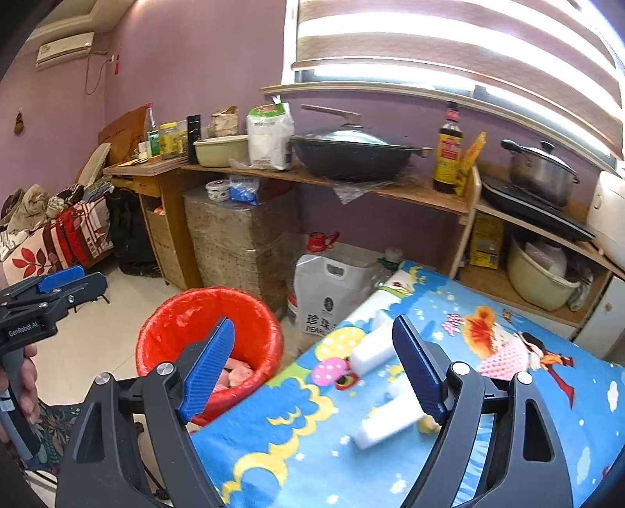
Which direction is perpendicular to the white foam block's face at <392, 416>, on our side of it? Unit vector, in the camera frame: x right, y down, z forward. (0.02, -0.84, -0.54)
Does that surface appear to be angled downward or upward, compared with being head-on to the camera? up
